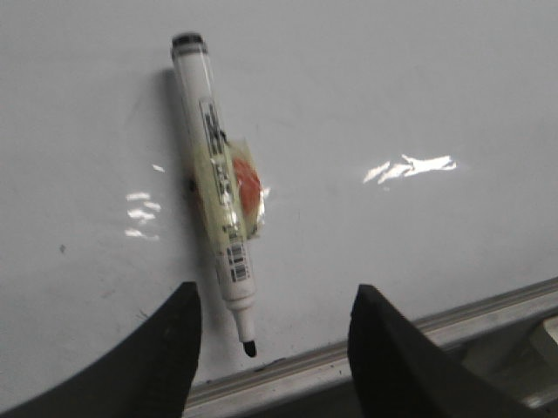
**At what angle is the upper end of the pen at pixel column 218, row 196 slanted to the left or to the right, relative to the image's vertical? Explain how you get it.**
Ends: upper column 185, row 33; lower column 251, row 357
Result: left by 12°

